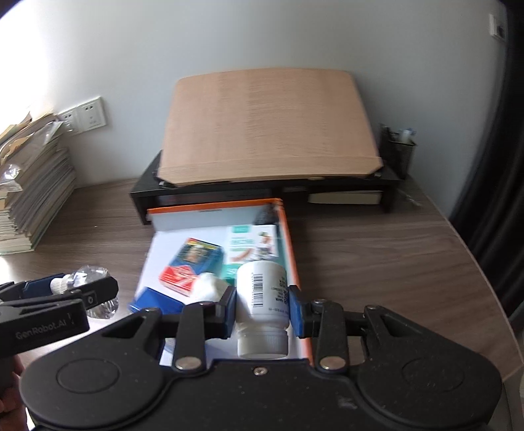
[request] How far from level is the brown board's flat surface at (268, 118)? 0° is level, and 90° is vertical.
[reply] 35°
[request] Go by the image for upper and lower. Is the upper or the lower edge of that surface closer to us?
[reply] Lower
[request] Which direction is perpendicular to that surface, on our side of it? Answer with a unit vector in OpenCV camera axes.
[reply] (-0.03, -0.27, -0.96)
